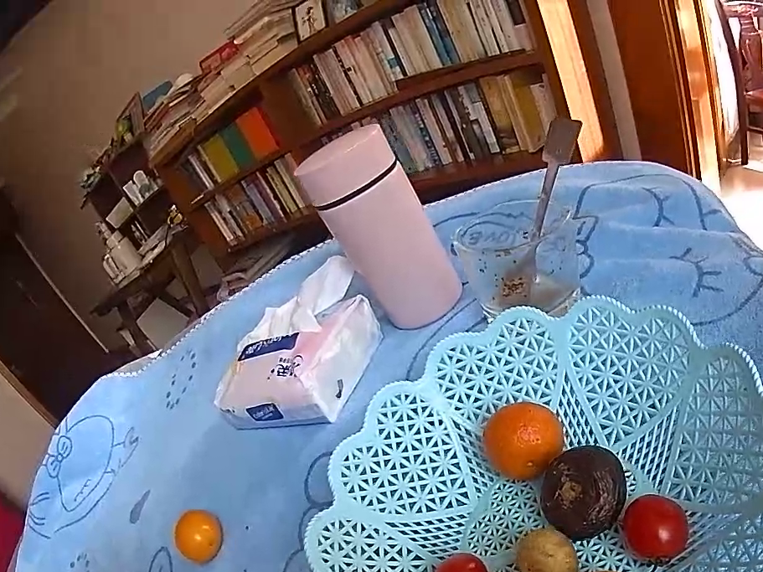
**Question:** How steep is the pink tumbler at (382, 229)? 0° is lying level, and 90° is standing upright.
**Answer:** 87°

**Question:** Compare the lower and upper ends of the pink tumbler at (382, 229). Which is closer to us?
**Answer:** upper

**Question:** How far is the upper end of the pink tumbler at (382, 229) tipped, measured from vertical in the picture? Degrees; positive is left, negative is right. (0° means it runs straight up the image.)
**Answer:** 29

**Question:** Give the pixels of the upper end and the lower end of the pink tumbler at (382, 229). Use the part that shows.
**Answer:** (333, 140) and (434, 320)

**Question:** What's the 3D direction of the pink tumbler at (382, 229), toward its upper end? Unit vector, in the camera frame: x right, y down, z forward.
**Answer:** (-0.47, -0.74, -0.48)

